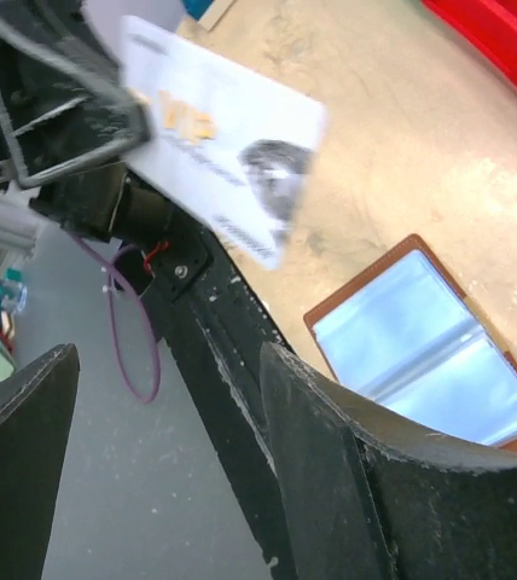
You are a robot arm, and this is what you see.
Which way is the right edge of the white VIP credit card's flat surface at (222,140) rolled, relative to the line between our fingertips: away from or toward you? toward me
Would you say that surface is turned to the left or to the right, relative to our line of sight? to the left
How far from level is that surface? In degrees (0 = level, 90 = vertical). 35°
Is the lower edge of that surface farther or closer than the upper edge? farther
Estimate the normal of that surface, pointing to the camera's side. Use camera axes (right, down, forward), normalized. x=-0.68, y=0.36, z=-0.64
